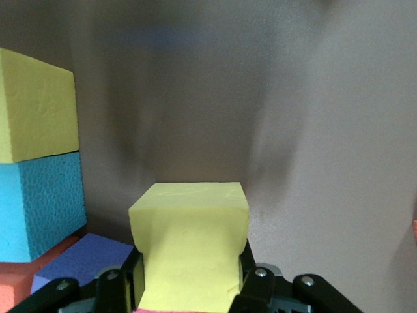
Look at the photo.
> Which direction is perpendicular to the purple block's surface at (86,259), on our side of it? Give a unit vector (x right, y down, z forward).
x=0.20, y=-0.97, z=-0.12
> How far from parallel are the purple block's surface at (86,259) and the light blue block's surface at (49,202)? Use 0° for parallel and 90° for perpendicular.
76°.
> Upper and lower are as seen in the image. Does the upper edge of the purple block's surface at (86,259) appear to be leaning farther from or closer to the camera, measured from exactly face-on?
Farther from the camera.
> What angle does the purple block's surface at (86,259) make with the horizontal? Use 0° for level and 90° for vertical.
89°.
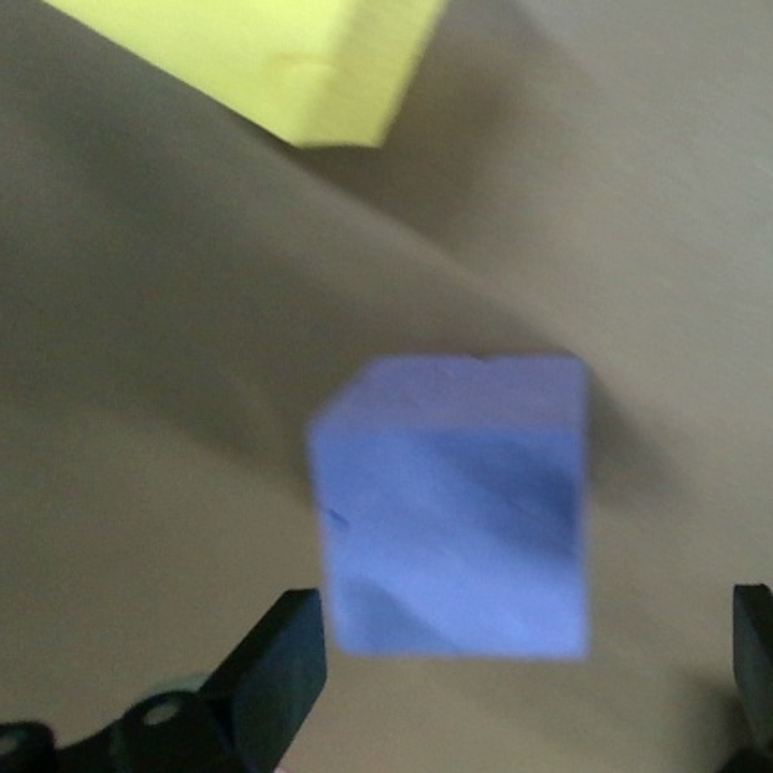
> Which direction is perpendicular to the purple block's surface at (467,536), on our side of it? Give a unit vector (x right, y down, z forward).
x=-0.25, y=0.28, z=-0.93
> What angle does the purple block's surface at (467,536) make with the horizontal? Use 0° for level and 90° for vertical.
2°.
